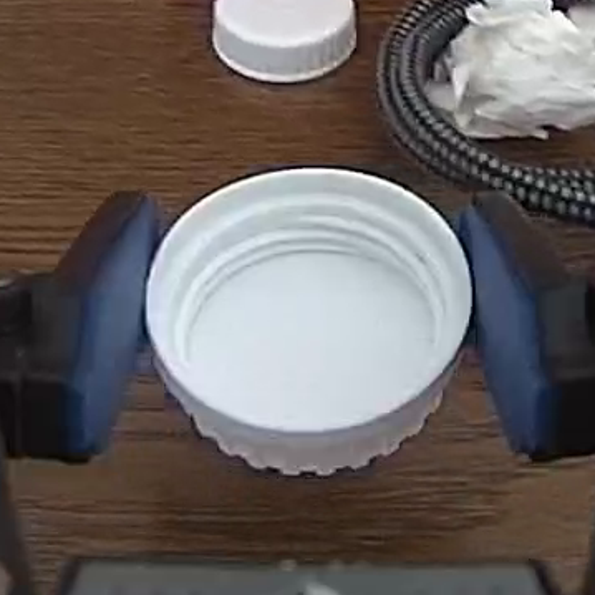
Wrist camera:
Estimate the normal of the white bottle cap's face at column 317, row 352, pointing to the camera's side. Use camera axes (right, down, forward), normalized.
x=-0.05, y=-0.60, z=-0.80
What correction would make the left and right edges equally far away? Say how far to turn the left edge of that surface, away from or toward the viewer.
Turn it toward the viewer by 3°.
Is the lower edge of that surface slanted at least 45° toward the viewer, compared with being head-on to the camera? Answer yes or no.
No.
